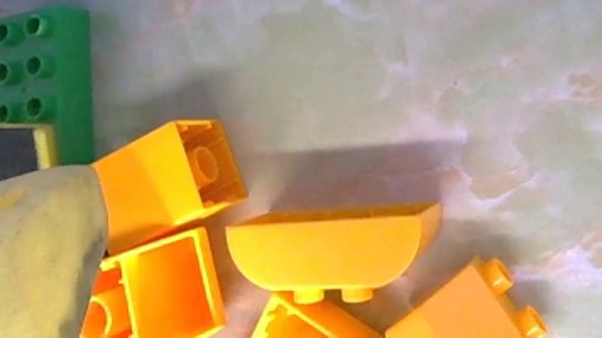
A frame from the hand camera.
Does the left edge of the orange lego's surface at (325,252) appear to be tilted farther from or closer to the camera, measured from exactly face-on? farther
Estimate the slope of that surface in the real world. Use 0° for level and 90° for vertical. 1°
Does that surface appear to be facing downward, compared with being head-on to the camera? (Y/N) Y
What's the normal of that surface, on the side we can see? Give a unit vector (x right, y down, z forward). [-0.39, 0.11, -0.91]
